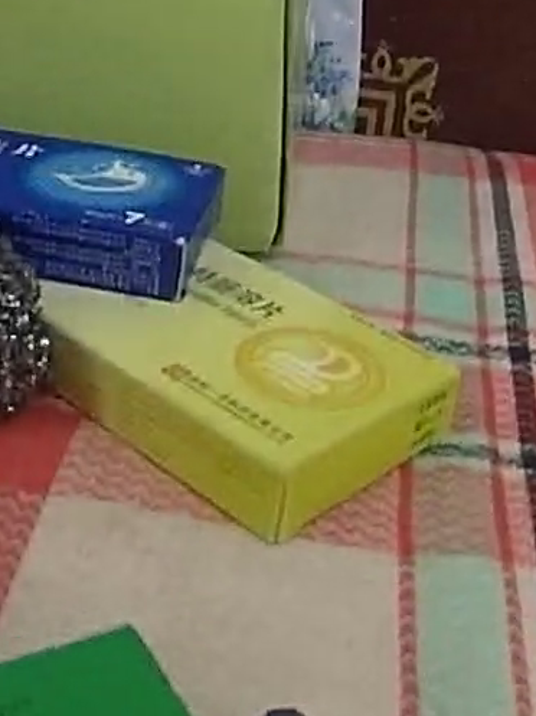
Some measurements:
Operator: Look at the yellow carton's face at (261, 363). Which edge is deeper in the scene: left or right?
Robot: Right
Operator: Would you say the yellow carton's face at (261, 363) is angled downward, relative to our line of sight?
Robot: No
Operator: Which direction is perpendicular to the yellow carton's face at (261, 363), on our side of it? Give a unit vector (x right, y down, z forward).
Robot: [0.11, -0.85, -0.51]
